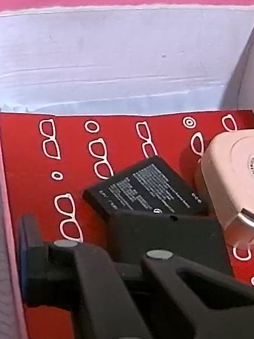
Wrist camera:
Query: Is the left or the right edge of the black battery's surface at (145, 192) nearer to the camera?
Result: The left edge.
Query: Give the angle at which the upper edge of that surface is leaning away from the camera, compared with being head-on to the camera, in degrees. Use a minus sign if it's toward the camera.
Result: 44
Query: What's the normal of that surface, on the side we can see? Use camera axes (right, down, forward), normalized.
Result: x=0.30, y=-0.69, z=-0.66
